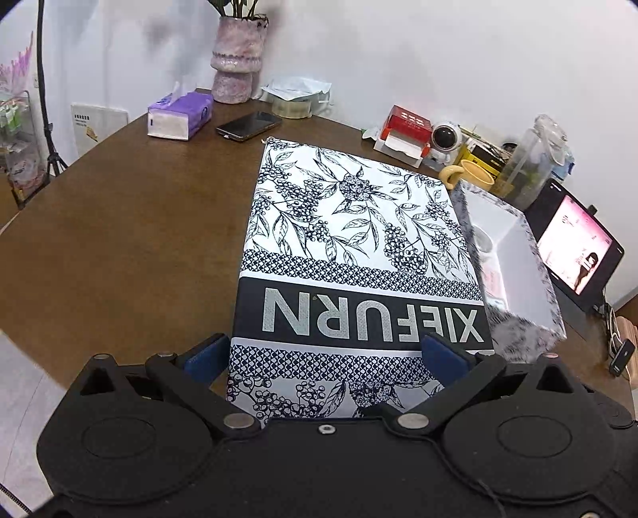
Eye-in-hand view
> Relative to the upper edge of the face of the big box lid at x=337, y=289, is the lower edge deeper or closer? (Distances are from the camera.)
Closer.
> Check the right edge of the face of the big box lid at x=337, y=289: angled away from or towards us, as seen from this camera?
Away.
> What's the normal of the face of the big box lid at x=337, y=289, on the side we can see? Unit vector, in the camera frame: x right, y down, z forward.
[0.25, -0.51, -0.82]
